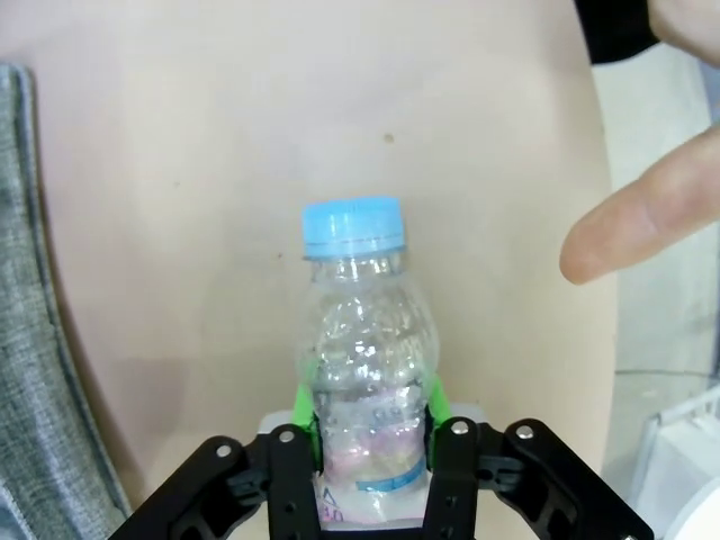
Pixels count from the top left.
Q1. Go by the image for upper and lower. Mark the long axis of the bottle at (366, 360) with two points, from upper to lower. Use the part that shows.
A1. (354, 198) and (378, 522)

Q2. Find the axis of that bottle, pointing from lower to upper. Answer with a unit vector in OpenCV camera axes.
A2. (-0.07, -0.99, 0.14)

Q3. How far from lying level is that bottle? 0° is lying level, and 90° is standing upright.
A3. 16°

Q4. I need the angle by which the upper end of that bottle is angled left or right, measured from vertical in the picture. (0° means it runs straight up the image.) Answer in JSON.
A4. {"direction": "left", "degrees": 4}

